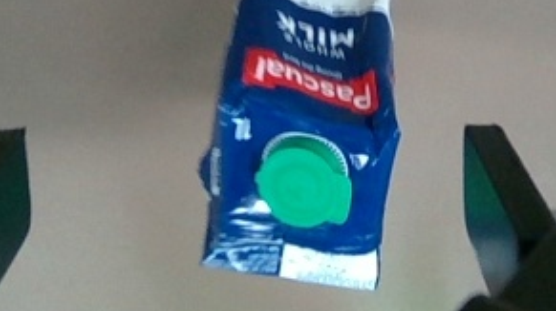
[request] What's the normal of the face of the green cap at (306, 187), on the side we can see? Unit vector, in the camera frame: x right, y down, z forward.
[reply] [-0.18, 0.43, -0.88]
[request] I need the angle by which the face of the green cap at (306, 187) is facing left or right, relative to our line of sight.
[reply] 10° left
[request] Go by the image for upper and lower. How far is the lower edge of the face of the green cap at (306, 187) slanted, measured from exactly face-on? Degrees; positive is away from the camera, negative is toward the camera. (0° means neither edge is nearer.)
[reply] 28
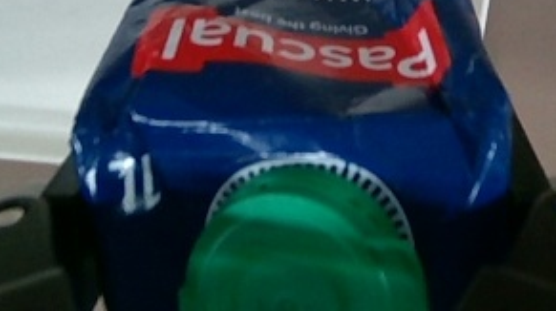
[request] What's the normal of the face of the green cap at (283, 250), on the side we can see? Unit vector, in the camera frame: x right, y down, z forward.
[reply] [-0.14, 0.34, -0.93]
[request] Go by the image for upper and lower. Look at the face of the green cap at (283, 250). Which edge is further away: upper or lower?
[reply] The lower edge
